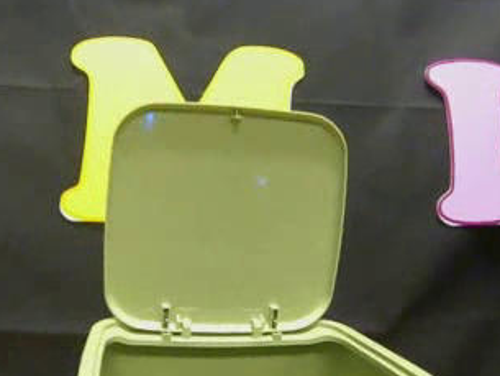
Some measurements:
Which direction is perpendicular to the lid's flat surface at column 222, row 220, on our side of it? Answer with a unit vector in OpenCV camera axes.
[0.13, 0.13, -0.98]
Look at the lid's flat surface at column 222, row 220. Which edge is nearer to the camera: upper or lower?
The upper edge
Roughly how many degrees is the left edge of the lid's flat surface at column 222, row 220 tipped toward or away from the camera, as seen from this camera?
5 deg toward the camera
